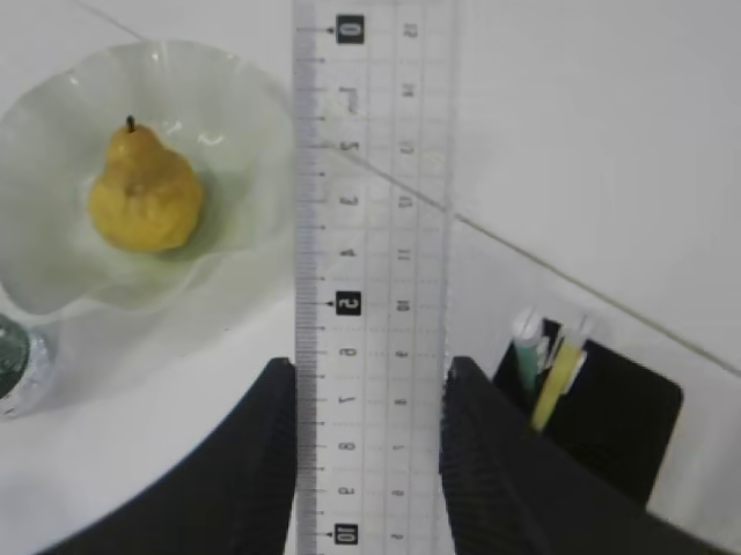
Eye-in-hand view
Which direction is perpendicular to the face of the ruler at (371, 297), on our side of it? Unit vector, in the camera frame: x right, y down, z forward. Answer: (0.09, 0.20, -0.98)
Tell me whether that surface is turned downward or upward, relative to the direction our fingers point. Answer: up
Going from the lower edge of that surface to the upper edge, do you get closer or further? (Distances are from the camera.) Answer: closer
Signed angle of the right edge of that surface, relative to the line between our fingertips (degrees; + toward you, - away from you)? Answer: -4
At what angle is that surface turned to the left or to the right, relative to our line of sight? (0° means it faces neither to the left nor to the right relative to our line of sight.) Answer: right by 6°
